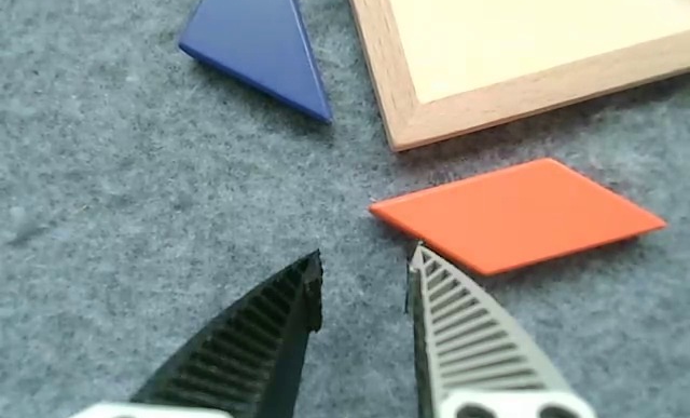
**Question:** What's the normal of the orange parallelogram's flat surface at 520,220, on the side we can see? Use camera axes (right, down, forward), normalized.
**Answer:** (-0.03, -0.09, -1.00)

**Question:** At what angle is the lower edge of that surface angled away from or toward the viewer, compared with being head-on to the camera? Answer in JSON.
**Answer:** {"direction": "toward", "degrees": 4}

